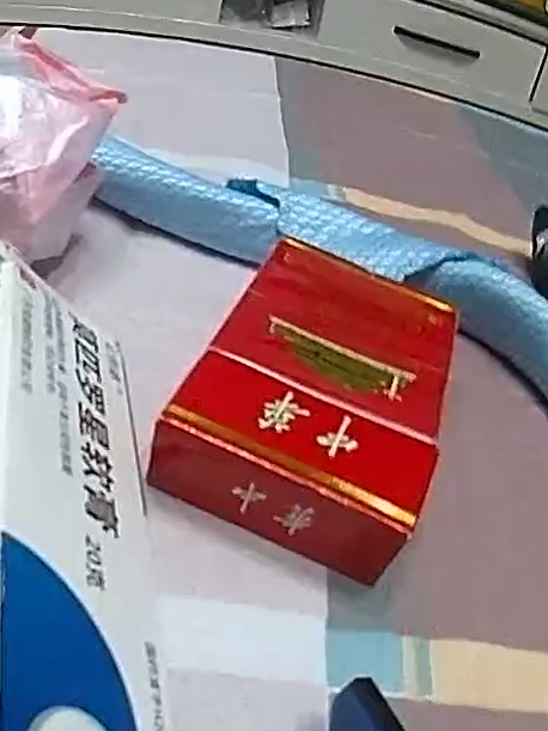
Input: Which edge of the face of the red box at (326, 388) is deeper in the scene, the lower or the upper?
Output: the upper edge
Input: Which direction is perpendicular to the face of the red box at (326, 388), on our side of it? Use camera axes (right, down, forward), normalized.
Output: [0.24, -0.75, -0.62]
